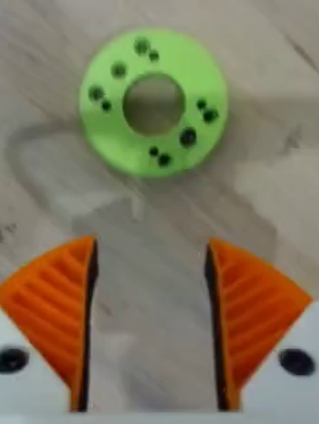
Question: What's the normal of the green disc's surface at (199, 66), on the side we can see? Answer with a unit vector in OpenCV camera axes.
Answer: x=0.05, y=0.22, z=-0.97

